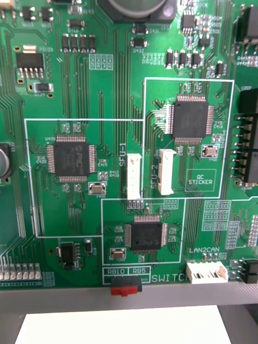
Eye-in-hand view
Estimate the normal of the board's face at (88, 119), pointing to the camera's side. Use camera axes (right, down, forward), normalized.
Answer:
x=0.08, y=0.25, z=-0.96
